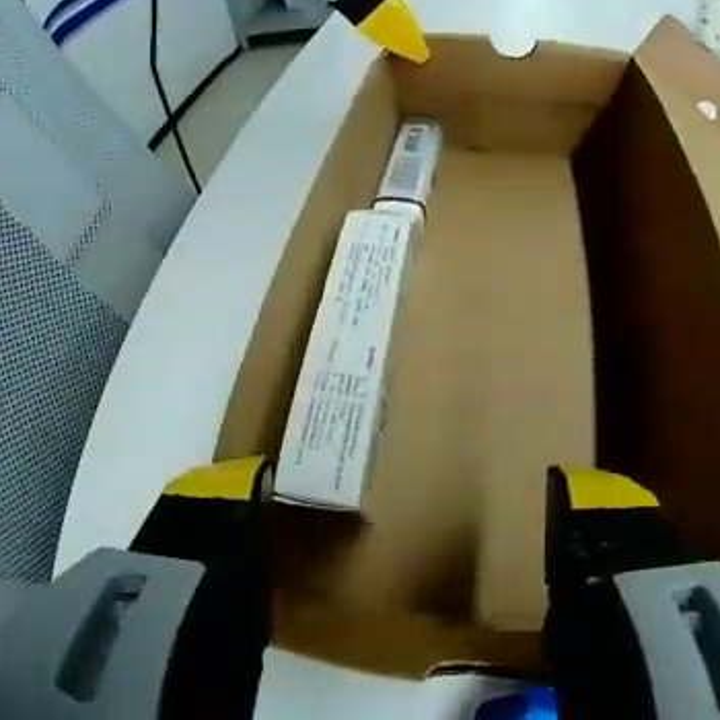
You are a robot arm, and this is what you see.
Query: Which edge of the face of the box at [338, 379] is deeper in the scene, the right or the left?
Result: left
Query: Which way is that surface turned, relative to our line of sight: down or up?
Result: up
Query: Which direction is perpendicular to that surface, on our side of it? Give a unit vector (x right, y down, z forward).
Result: x=-0.15, y=-0.41, z=-0.90
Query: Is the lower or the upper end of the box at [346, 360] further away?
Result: upper
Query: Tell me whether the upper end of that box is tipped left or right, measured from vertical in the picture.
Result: right
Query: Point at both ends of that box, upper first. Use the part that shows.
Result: [375, 211] and [321, 509]
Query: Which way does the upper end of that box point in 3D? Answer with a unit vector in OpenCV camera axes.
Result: x=0.16, y=-0.91, z=0.39
